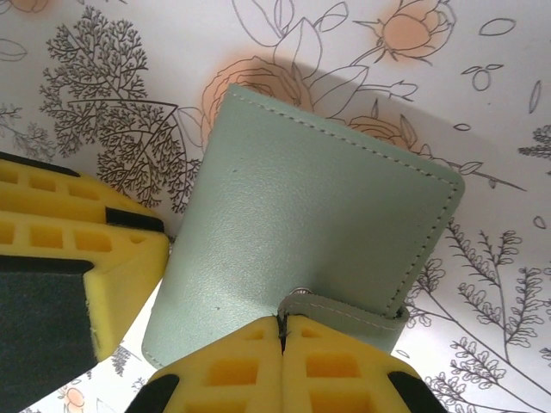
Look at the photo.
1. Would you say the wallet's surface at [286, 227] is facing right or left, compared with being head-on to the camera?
Left.
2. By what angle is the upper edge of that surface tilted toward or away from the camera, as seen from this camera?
13° toward the camera.
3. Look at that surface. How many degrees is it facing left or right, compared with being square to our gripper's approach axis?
16° left.
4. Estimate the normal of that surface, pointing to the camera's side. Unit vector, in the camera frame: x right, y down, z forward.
(-0.27, 0.16, -0.95)
